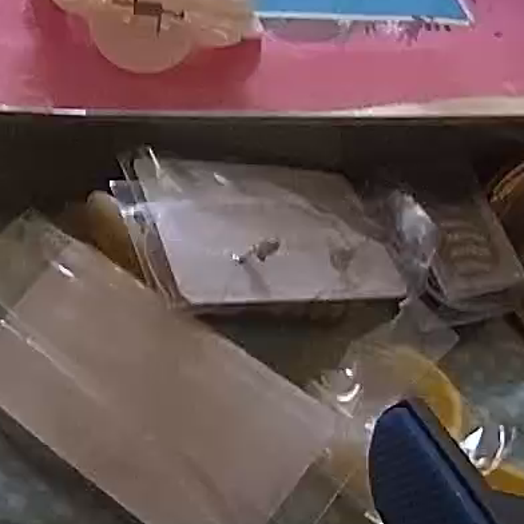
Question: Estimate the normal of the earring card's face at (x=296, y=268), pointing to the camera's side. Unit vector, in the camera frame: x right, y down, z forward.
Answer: [0.49, -0.53, -0.69]

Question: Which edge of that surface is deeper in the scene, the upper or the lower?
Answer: upper

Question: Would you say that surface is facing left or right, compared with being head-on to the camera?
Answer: right

